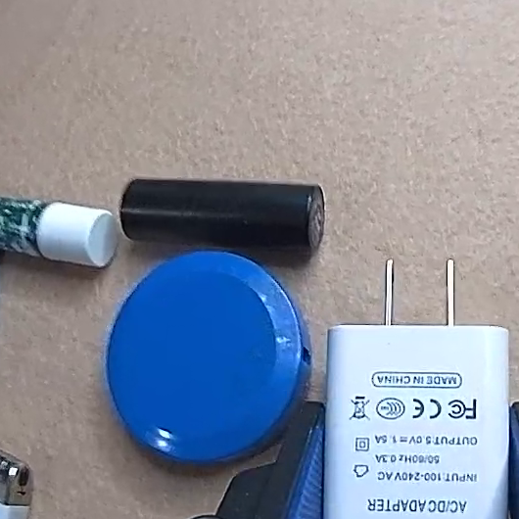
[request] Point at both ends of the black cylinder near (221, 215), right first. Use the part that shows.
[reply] (325, 222) and (119, 209)
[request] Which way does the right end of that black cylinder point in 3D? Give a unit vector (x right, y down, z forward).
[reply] [0.95, 0.08, -0.31]
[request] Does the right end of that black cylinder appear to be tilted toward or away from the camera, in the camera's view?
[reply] toward the camera
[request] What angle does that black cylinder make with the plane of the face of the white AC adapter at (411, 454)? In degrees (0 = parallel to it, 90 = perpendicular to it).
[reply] 2°
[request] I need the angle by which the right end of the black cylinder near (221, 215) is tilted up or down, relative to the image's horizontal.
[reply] down by 4°
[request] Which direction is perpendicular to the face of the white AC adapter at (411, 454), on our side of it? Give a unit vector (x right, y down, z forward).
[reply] [-0.30, -0.30, -0.90]
